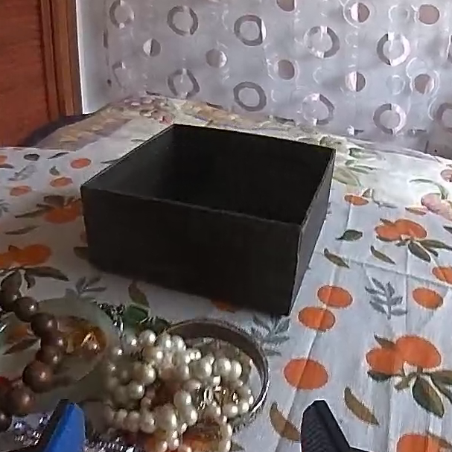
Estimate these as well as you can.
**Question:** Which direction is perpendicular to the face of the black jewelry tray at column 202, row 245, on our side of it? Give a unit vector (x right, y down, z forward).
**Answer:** [-0.34, 0.46, -0.82]

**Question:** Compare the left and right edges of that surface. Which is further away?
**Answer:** The left edge.

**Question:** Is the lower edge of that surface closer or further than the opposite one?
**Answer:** Further.

